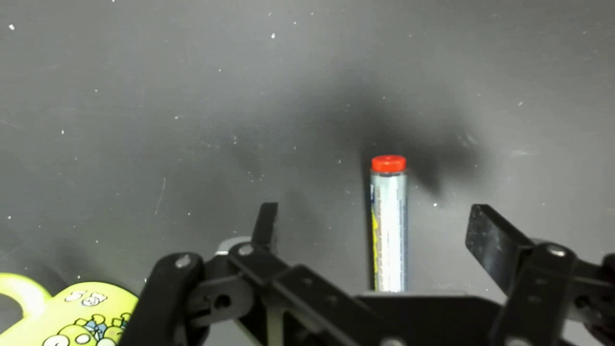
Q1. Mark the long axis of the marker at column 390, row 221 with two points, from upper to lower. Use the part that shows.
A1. column 388, row 155 and column 391, row 291

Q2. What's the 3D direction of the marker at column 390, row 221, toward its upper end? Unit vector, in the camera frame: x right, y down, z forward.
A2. (-0.08, -0.97, -0.25)

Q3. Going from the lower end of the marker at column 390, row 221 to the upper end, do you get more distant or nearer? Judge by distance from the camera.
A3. Nearer.

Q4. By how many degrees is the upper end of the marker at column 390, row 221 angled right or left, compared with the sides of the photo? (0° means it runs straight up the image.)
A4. 1° left.

